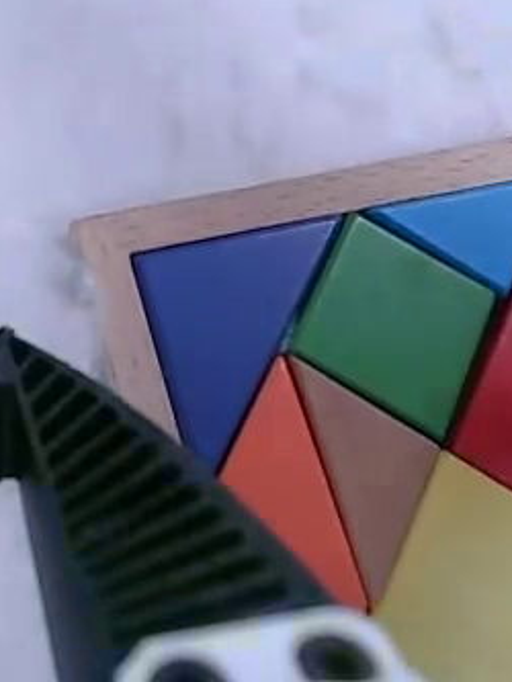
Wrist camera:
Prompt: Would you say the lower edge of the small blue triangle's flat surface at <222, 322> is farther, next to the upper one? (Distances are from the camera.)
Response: No.

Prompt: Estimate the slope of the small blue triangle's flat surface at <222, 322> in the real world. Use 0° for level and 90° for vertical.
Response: 2°.

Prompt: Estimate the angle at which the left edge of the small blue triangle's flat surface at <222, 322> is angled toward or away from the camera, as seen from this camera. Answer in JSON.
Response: {"direction": "toward", "degrees": 16}

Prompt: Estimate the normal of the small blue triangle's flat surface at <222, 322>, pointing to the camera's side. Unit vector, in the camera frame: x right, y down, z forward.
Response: x=0.30, y=-0.22, z=-0.93

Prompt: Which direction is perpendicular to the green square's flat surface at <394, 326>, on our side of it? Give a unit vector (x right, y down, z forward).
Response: x=0.34, y=-0.21, z=-0.92

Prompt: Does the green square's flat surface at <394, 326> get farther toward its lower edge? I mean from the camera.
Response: No.

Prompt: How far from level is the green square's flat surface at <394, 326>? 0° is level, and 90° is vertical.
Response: 0°.

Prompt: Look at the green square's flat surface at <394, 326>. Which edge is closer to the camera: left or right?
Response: Left.

